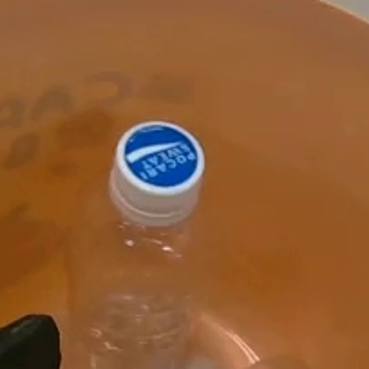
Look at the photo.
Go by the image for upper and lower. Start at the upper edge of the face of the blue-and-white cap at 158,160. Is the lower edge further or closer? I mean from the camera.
Closer.
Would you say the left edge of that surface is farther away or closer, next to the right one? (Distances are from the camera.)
Closer.
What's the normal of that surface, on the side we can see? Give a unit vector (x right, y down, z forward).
(0.17, -0.48, -0.86)
